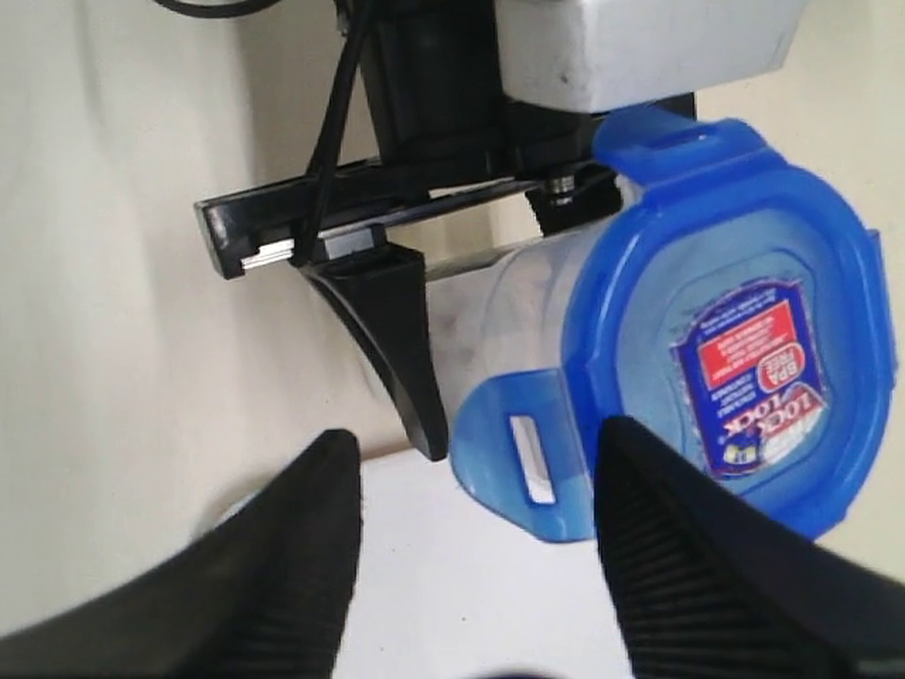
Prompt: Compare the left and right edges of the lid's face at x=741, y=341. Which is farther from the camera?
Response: the right edge

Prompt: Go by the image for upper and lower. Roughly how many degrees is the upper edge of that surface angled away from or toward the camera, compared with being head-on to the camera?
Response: 0 deg

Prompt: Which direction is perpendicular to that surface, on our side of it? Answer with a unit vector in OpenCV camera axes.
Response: (0.46, 0.00, -0.89)

